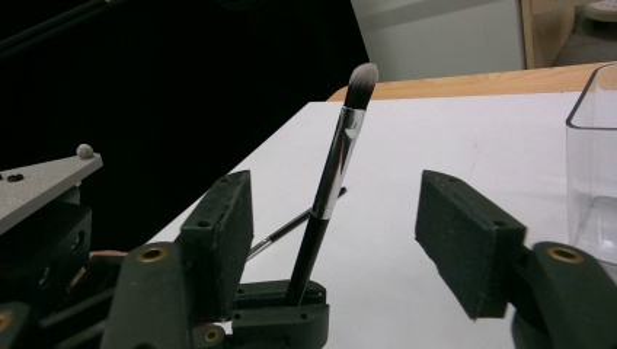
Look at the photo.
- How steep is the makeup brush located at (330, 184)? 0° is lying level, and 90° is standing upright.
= 50 deg.
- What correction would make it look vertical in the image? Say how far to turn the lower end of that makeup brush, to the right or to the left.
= Turn it right by 18 deg.
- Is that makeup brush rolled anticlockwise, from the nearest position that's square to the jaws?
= No.
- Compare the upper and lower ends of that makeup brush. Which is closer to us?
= Upper.
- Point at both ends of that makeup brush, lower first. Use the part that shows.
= (290, 306) and (369, 62)
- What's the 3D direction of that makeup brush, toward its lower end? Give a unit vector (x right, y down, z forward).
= (-0.25, 0.87, 0.43)
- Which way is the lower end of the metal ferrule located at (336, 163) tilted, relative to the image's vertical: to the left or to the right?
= Left.
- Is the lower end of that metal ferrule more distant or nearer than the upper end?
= More distant.
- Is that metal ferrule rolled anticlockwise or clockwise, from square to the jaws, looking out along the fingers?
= Clockwise.
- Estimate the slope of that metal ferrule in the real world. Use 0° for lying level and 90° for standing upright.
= 51 deg.
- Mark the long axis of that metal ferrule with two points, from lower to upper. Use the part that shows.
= (319, 218) and (354, 108)
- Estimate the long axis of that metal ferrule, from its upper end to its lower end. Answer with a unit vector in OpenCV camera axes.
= (-0.23, 0.86, 0.46)
